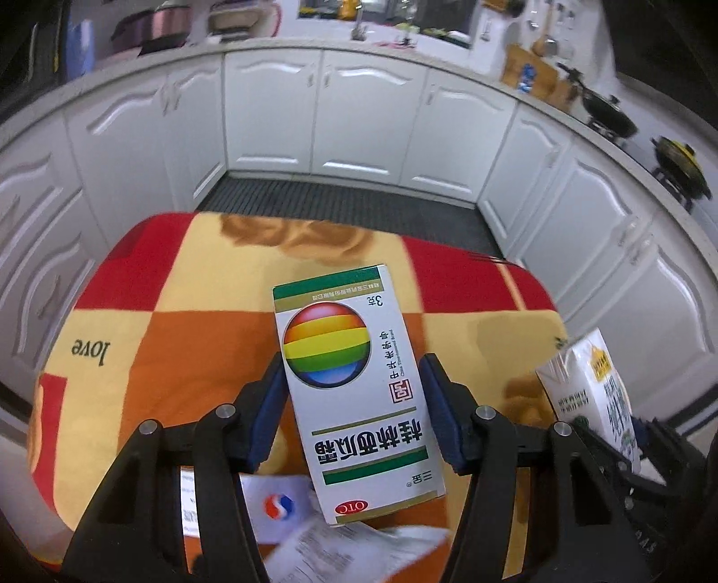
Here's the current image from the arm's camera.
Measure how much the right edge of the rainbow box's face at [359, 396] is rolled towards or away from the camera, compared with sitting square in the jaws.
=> Away from the camera by 1°.
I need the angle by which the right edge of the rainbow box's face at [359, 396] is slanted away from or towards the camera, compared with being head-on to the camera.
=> Away from the camera by 3°.
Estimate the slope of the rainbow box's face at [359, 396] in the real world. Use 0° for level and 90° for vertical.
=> 19°.
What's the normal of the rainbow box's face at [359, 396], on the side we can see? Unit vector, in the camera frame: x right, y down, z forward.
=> x=0.05, y=-0.38, z=-0.93
